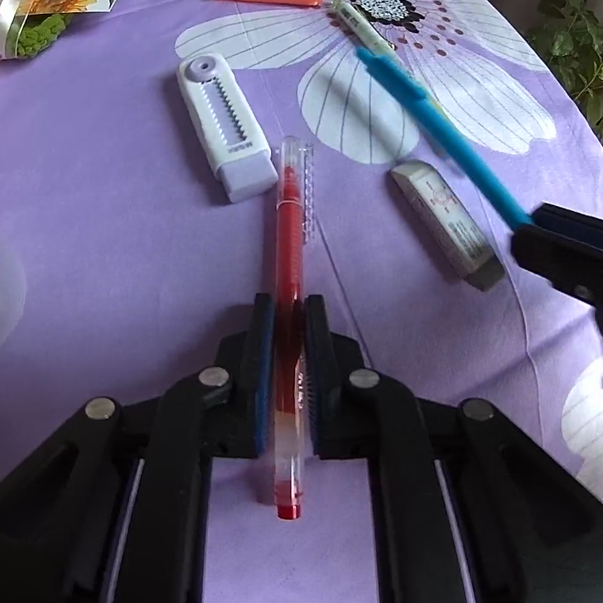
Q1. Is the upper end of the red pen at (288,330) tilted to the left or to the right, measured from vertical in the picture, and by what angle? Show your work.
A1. Ends: upper (291,137); lower (286,519)
Result: To the right by 1°

